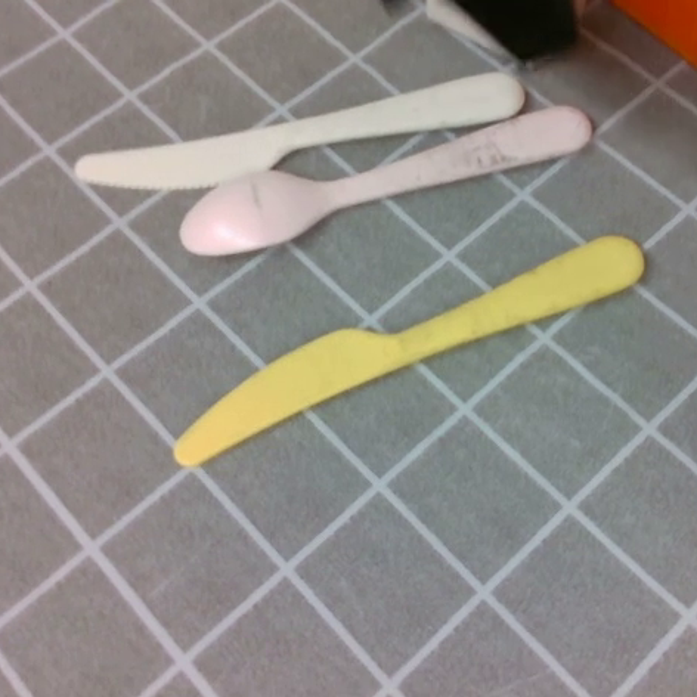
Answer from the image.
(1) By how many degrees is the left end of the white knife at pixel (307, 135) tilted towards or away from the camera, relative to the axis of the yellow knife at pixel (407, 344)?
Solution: 5 deg away
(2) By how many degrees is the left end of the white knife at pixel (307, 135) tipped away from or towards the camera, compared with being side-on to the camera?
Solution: 0 deg
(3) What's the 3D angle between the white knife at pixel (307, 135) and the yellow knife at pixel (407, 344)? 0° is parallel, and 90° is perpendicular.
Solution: 7 deg
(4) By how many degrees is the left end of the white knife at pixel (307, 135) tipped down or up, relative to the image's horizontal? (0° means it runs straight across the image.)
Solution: 13 deg down
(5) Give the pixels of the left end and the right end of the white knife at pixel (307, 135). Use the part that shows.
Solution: (80, 188) and (522, 84)
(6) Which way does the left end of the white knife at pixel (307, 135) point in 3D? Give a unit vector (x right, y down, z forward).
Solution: (-0.97, 0.25, 0.02)
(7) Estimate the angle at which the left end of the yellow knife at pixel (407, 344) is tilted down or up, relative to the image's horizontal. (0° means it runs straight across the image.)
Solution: 21 deg down
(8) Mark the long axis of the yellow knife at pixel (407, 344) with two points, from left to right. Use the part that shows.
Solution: (165, 435) and (642, 253)
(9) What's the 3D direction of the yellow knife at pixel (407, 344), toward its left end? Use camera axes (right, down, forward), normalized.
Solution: (-0.93, 0.36, -0.04)
